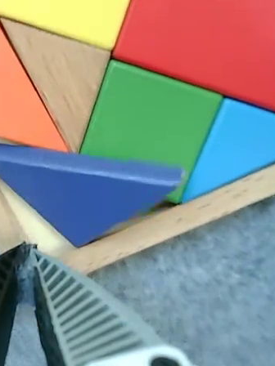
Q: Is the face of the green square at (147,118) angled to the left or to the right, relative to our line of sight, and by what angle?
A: to the right by 8 degrees
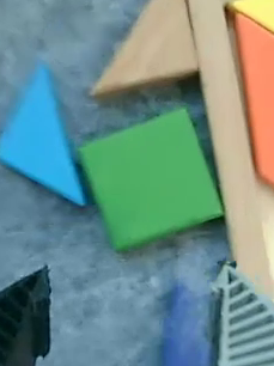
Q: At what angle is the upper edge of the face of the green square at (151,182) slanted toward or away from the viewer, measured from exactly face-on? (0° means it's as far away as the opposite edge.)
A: away from the viewer by 2 degrees
